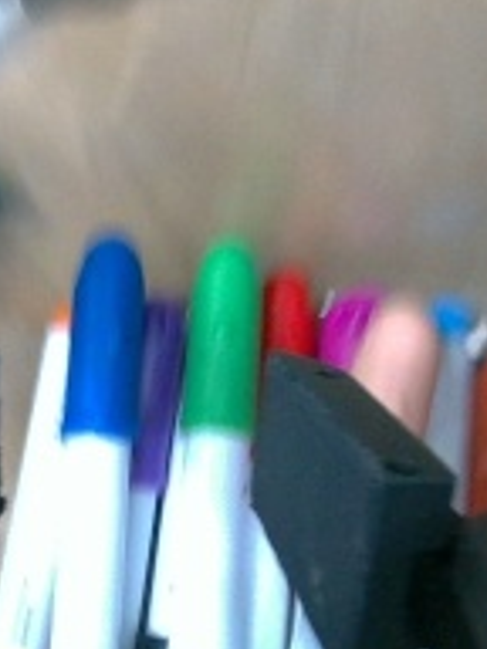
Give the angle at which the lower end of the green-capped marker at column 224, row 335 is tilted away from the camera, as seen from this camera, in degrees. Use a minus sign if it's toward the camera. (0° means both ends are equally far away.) -19
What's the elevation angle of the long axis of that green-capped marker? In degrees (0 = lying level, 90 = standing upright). 2°
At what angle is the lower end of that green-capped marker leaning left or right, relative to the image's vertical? left by 5°
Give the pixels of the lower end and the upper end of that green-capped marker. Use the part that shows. column 216, row 430 and column 232, row 238
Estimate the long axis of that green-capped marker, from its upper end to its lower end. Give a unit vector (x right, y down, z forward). (-0.06, 0.94, -0.34)
